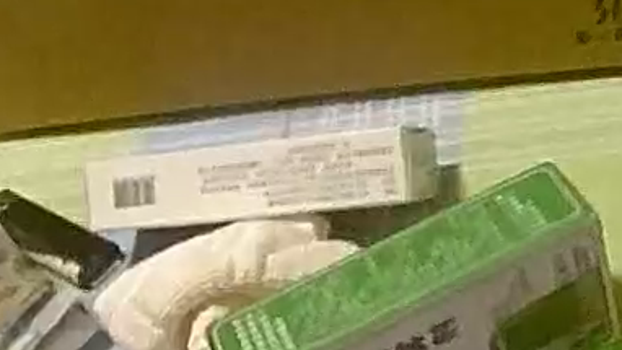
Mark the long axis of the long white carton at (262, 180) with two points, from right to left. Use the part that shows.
(439, 160) and (86, 201)
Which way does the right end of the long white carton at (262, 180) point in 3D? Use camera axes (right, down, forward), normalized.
x=0.93, y=-0.10, z=-0.35
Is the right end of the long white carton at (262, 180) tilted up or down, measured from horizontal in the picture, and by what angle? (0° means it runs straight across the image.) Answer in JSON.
{"direction": "up", "degrees": 7}
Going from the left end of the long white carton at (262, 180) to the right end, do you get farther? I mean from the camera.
Nope.
